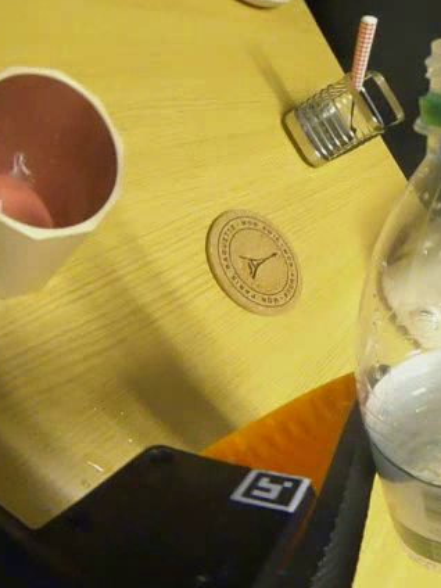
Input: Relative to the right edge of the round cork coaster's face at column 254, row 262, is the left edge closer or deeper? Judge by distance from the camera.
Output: Closer
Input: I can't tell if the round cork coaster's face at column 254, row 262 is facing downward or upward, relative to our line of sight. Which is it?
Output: Up
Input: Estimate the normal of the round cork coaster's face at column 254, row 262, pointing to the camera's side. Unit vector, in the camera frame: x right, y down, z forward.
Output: (0.50, -0.35, -0.79)
